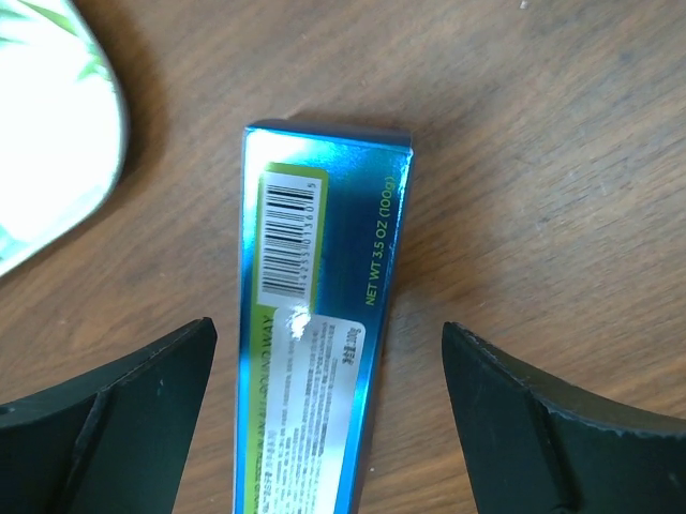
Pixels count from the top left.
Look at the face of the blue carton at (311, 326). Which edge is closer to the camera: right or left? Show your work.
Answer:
Normal (right, down, forward): [-0.15, 0.33, -0.93]
Result: the right edge
